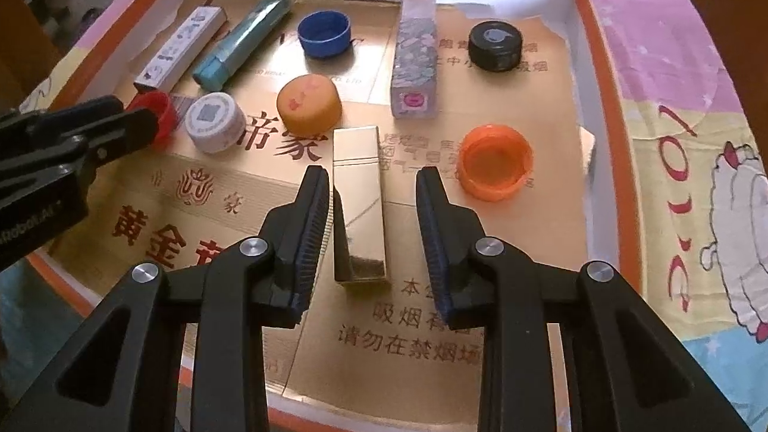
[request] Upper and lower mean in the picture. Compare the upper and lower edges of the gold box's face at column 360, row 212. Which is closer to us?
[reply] The lower edge
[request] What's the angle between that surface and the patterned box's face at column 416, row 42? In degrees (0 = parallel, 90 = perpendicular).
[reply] 11 degrees
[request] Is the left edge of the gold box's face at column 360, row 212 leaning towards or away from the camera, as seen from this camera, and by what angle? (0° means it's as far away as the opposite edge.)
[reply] Away from the camera by 7 degrees
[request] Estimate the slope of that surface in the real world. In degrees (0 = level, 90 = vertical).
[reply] 6 degrees
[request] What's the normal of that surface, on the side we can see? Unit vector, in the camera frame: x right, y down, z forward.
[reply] [-0.06, -0.28, -0.96]
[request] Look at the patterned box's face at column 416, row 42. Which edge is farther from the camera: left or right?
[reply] The left edge
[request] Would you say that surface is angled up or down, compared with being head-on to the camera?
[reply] Up
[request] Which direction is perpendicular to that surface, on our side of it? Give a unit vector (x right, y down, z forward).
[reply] [-0.15, -0.42, -0.89]
